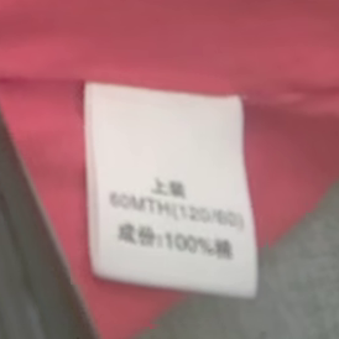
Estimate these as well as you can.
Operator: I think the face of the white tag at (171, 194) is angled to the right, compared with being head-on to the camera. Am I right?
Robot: Yes.
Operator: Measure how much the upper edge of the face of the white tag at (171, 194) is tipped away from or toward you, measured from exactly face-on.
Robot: Away by 14°.
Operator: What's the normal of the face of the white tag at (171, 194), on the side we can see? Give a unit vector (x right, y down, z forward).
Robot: (0.38, -0.26, -0.89)
